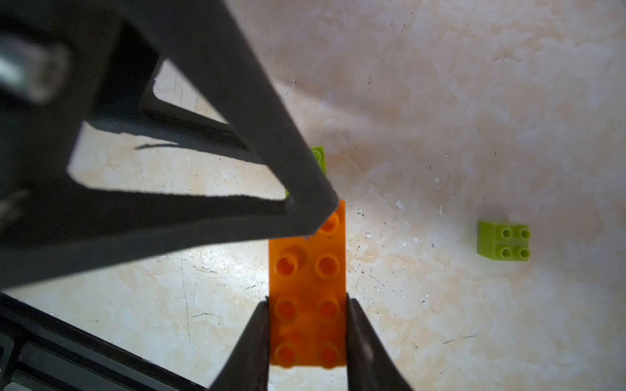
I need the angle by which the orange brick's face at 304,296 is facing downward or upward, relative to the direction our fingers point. 32° upward
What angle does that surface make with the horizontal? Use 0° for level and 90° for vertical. 5°
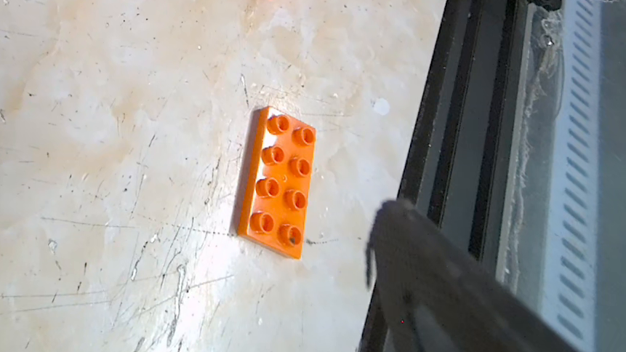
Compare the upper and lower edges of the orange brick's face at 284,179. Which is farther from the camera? The upper edge
